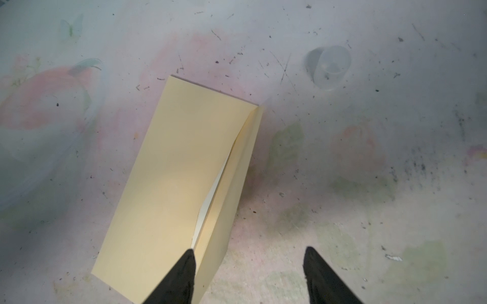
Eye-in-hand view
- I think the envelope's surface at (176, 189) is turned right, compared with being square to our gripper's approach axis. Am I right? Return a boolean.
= false
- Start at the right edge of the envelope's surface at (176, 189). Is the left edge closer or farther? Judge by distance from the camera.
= farther
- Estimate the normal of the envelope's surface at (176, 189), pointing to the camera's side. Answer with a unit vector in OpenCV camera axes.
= (-0.21, -0.16, -0.97)
